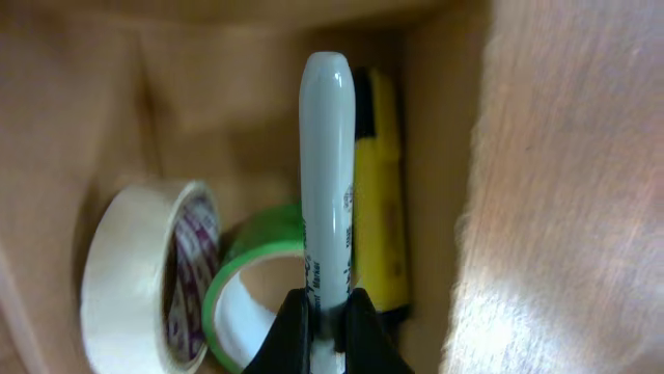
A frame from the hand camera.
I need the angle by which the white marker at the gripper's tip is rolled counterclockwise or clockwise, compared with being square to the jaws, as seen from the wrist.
CCW by 1 degree
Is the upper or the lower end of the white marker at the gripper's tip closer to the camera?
upper
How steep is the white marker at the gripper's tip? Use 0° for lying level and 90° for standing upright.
1 degree
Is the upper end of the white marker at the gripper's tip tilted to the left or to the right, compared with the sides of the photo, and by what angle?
left by 1 degree
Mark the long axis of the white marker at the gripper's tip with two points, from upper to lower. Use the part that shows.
[323, 52] and [330, 373]
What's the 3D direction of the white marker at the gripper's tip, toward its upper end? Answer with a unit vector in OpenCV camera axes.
[-0.01, -0.94, -0.35]
